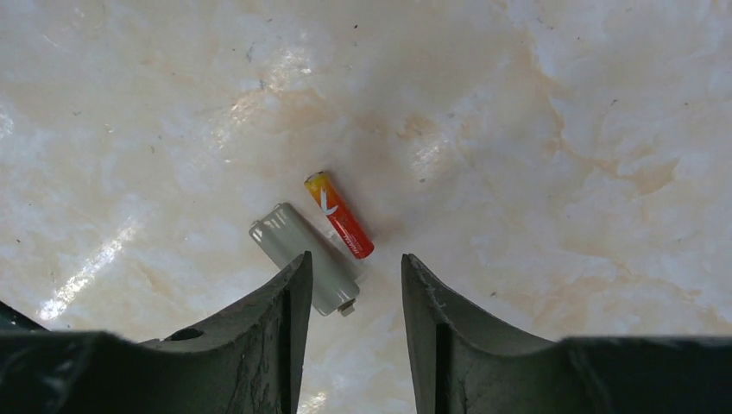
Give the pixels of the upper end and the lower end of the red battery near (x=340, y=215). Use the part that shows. (x=312, y=175) and (x=367, y=256)
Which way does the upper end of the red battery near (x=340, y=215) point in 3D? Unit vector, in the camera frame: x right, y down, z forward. [-0.51, -0.79, -0.33]
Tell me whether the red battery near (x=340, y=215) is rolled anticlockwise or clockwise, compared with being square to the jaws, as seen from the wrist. Anticlockwise.
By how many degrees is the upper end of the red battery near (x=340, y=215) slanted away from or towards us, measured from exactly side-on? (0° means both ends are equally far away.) Towards by 18°.
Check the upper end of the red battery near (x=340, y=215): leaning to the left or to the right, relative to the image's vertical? Left.
